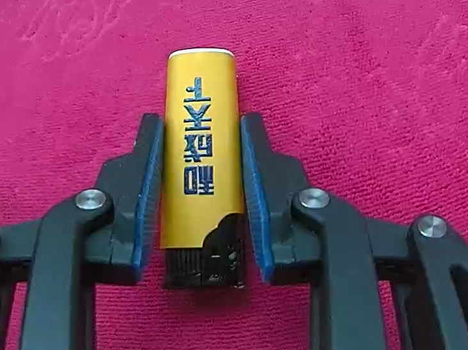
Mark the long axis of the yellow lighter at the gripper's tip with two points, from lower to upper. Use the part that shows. (202, 288) and (200, 48)
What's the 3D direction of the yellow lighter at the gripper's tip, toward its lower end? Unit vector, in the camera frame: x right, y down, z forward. (0.04, 0.97, -0.22)
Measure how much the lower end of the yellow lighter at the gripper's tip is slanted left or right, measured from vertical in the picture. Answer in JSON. {"direction": "right", "degrees": 1}
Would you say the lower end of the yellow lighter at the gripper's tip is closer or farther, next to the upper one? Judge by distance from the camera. closer
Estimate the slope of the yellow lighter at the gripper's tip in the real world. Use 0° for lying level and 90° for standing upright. 5 deg
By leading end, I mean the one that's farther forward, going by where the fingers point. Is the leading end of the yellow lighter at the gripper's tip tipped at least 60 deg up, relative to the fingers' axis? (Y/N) N
